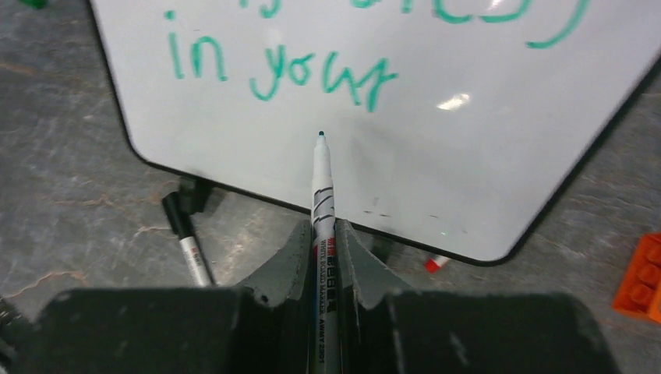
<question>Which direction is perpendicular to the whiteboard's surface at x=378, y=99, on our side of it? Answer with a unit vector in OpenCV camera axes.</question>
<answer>(-0.26, 0.58, -0.77)</answer>
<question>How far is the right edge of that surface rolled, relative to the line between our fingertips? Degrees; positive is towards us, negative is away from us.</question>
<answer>15</answer>
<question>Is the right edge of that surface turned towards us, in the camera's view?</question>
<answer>yes</answer>
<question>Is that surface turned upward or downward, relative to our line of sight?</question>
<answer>down</answer>
